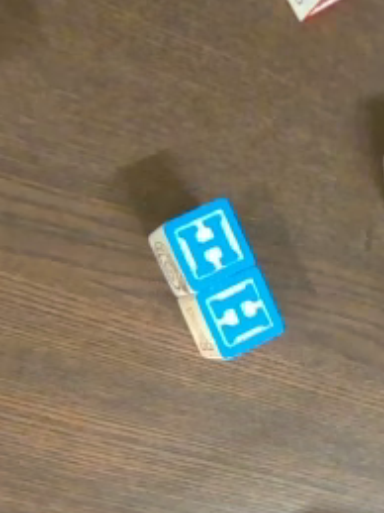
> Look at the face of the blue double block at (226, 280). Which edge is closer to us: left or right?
the left edge
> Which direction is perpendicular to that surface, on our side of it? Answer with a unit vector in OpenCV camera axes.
(0.25, -0.12, -0.96)
